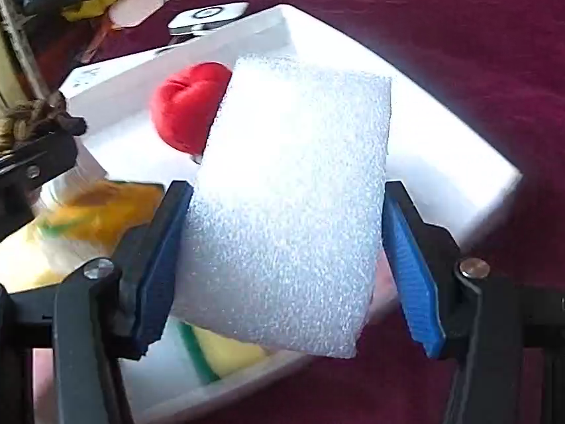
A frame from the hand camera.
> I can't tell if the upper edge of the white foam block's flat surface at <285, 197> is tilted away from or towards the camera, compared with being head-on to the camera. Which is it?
away from the camera
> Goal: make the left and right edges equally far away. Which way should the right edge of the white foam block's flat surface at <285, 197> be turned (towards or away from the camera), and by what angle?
turn it 6° away from the camera
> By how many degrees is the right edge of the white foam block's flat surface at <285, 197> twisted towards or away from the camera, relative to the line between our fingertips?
6° towards the camera
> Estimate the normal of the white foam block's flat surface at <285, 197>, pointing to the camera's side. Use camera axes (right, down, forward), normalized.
x=-0.10, y=-0.32, z=-0.94
